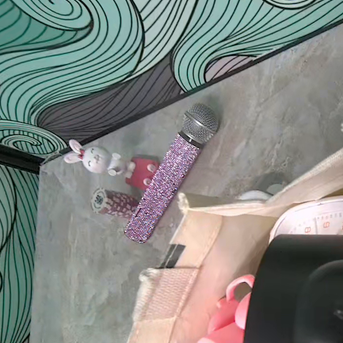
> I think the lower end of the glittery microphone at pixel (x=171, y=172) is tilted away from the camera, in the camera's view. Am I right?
Yes.
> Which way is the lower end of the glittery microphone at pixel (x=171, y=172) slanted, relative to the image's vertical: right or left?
Left.
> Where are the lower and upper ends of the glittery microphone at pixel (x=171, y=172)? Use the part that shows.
(x=132, y=239) and (x=209, y=108)
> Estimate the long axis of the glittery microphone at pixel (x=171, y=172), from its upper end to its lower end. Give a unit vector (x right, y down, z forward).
[-0.48, 0.80, 0.37]
